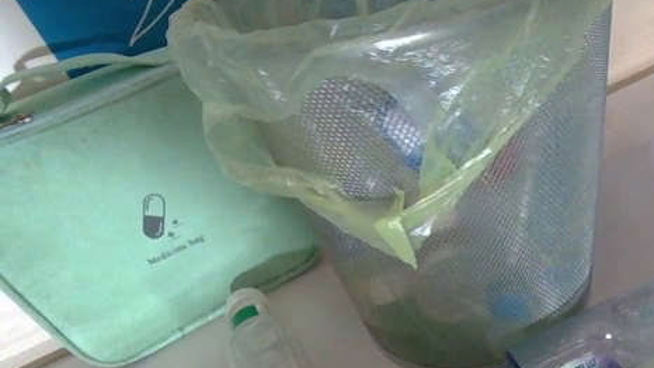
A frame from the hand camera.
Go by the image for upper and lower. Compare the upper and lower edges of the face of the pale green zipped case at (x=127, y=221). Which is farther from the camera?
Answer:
Lower.
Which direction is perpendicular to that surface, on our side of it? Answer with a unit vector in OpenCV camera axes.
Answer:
x=0.36, y=0.35, z=-0.86
